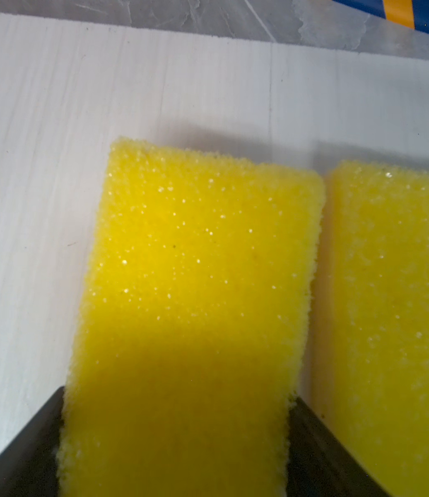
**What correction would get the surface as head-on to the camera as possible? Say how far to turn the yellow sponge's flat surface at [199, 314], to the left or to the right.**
turn it 5 degrees left

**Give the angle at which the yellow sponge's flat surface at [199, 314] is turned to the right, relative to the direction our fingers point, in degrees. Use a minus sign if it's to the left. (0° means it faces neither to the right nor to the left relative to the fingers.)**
0

